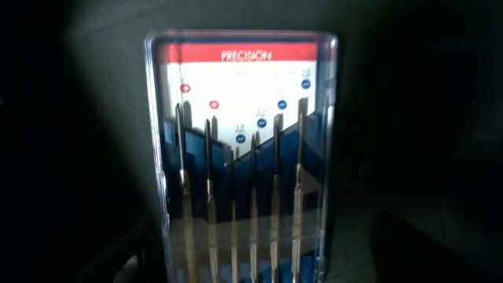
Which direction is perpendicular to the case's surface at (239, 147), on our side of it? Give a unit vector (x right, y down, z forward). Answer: x=0.15, y=0.19, z=-0.97
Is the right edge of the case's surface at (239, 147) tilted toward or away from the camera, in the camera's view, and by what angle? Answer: 6 deg away from the camera
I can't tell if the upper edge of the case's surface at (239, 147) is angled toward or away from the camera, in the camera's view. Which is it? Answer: toward the camera
